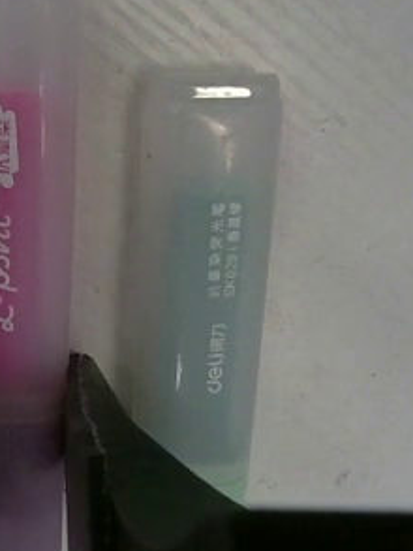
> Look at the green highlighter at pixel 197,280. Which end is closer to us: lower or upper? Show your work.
Ends: lower 186,492; upper 207,65
Axis, upper to lower (right, down, forward): (-0.05, 0.95, 0.31)
Result: upper
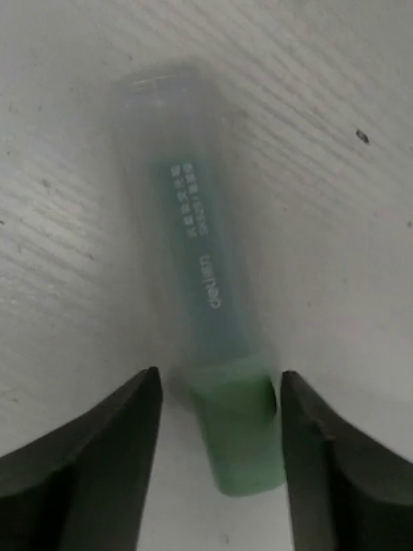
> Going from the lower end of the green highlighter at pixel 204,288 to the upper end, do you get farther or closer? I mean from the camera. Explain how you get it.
Ends: upper 147,71; lower 258,492
Axis, lower to upper (right, down, forward): (-0.25, -0.96, -0.15)
Result: closer
